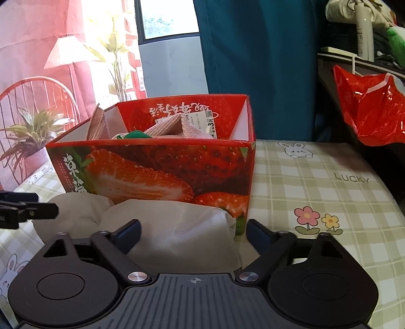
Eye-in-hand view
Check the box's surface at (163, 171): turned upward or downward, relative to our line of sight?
Downward
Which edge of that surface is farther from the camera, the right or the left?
The left edge
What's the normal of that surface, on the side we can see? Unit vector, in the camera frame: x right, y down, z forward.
(-0.21, 0.52, -0.83)
